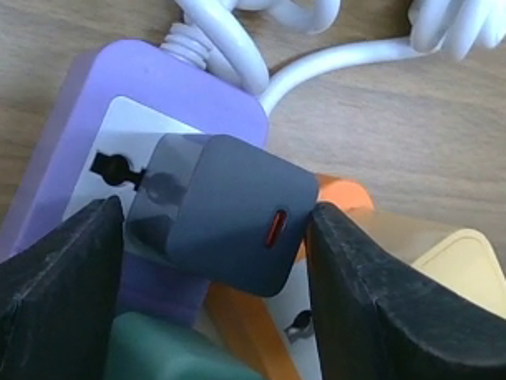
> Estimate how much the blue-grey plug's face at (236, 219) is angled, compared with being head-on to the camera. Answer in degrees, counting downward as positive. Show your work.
Normal (right, down, forward): [0.40, 0.14, -0.90]
Result: 11
